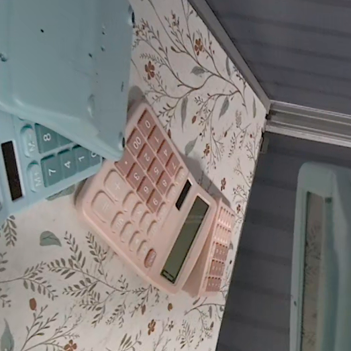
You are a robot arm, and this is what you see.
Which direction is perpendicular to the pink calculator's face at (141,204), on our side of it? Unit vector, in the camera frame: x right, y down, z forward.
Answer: x=0.79, y=0.06, z=-0.61
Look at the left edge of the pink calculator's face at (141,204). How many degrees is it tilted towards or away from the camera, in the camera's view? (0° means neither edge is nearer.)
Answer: Towards by 49 degrees
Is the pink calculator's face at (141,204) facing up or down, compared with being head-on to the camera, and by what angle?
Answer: Down by 7 degrees
